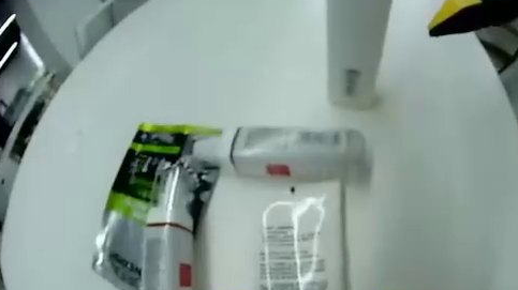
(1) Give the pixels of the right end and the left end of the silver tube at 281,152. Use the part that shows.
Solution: 372,158 and 191,152
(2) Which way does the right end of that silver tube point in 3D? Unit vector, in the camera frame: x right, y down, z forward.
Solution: x=0.95, y=0.02, z=-0.31
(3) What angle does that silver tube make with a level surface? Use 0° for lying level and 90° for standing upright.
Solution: 0 degrees
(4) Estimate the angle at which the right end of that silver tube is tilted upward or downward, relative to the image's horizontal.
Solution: down by 2 degrees
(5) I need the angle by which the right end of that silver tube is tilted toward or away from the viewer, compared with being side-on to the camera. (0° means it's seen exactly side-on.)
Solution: toward by 14 degrees
